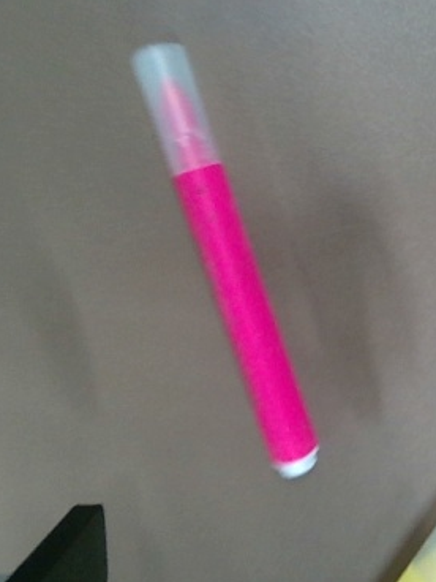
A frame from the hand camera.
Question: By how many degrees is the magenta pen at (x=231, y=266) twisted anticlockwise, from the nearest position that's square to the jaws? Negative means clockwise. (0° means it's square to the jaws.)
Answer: 19

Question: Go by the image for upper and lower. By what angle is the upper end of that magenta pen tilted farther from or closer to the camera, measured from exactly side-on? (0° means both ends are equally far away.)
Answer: farther by 2 degrees

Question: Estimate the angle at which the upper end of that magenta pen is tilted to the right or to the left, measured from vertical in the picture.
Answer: left by 20 degrees

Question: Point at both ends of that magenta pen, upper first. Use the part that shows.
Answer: (x=152, y=44) and (x=306, y=473)

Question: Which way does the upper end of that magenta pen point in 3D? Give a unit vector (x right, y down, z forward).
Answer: [-0.33, -0.94, 0.00]

